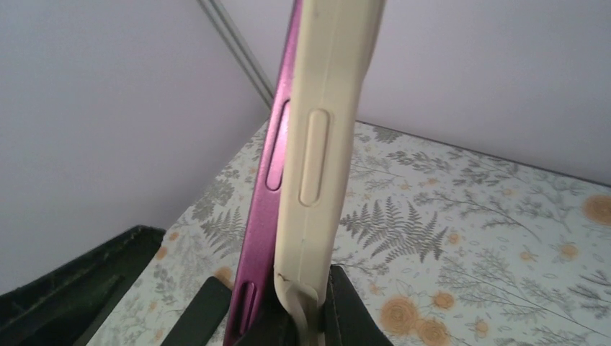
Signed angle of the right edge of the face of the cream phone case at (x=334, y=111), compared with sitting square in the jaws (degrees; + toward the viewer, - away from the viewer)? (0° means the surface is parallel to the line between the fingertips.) -2
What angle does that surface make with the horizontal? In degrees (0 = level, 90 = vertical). 61°
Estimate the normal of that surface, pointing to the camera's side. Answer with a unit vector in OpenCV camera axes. x=-0.01, y=0.31, z=-0.95
